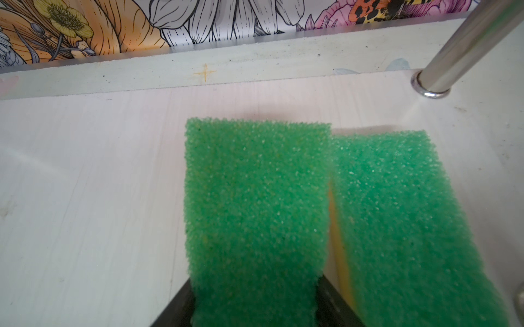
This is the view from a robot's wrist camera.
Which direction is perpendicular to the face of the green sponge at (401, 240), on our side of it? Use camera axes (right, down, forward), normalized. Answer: x=-0.04, y=-0.42, z=-0.91
